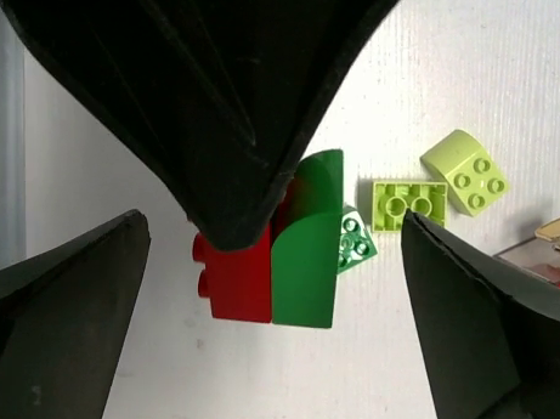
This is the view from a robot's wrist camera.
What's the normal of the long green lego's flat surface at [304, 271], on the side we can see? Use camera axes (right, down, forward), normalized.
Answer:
x=-0.06, y=0.57, z=-0.82
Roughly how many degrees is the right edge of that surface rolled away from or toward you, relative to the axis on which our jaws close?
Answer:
toward me by 2°
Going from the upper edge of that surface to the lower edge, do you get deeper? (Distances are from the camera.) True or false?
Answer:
true
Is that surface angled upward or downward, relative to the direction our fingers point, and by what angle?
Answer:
upward by 21°
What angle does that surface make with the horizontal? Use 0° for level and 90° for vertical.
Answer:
29°
